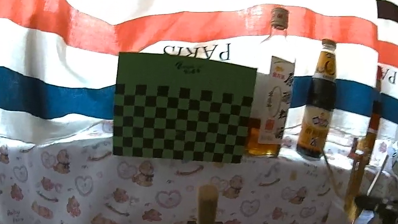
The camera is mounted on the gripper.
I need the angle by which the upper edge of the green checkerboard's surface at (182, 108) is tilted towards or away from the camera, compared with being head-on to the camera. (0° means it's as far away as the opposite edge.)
8 degrees towards the camera
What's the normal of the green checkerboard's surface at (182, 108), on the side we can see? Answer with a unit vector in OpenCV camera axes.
(0.14, 0.15, -0.98)
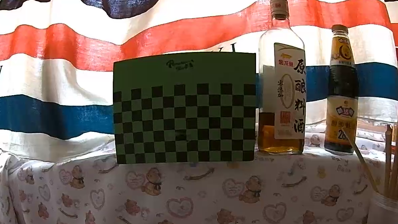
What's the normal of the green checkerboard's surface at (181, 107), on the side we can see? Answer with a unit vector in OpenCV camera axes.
(-0.06, 0.01, -1.00)
